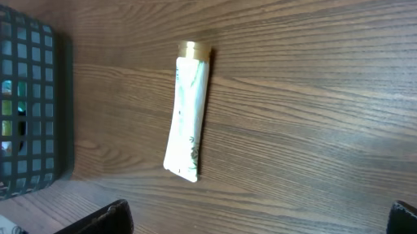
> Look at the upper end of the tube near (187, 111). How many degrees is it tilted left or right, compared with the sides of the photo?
7 degrees right
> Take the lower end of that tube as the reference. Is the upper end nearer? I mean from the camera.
Yes
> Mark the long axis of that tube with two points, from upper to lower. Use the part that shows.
(195, 42) and (179, 181)
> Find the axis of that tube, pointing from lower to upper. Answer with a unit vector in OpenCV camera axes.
(0.12, -0.97, -0.19)
